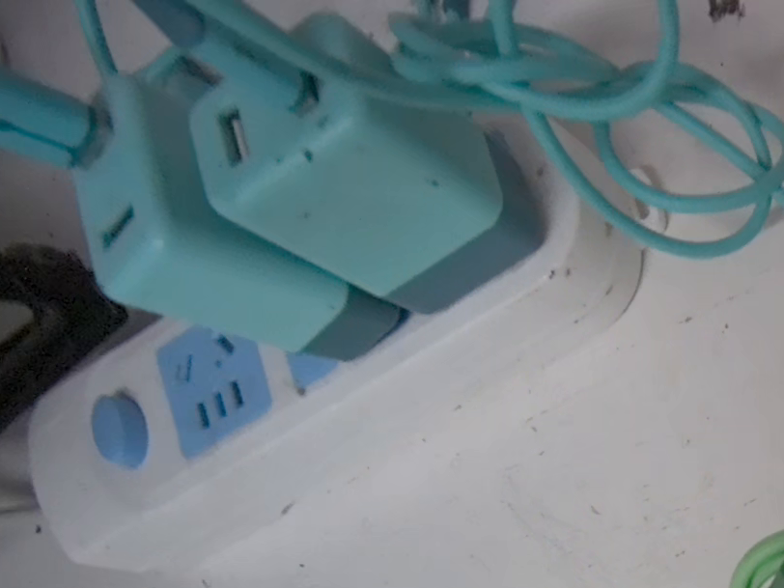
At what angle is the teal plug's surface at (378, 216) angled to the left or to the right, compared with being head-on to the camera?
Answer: 10 degrees right
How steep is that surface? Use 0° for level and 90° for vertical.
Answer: 88 degrees
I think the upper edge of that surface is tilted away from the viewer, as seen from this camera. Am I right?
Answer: no
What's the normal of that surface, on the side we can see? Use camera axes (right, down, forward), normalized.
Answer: [0.14, 0.77, -0.62]
